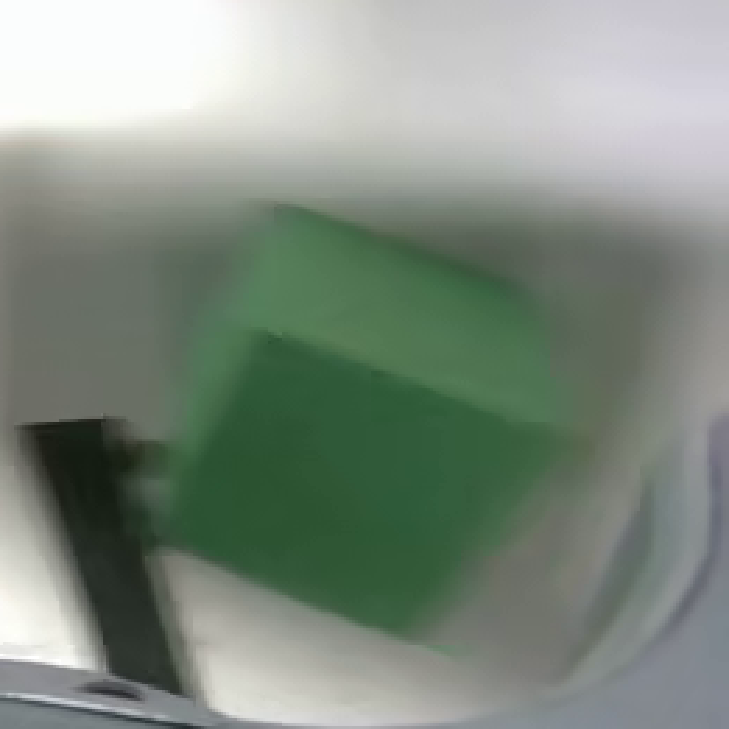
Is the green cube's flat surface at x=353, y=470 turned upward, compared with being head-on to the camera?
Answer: Nope.
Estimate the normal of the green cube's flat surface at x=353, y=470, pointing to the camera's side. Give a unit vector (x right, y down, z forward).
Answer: x=0.01, y=0.50, z=-0.87
